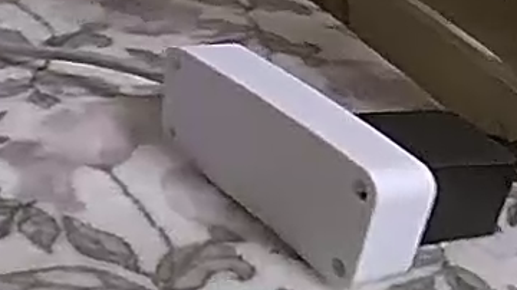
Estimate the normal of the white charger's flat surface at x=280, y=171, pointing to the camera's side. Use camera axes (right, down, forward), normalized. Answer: x=-0.77, y=0.14, z=-0.62
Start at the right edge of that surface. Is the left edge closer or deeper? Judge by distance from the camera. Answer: Deeper
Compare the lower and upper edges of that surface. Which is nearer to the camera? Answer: The upper edge
